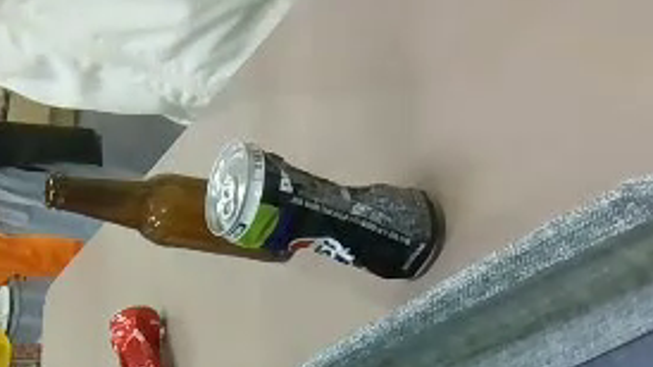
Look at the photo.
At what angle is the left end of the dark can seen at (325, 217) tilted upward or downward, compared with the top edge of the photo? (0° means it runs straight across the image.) 13 degrees up.
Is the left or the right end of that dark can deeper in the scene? Right.
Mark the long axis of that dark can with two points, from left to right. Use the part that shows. (208, 192) and (441, 245)
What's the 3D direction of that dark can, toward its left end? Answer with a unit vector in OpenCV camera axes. x=-0.88, y=-0.20, z=-0.44
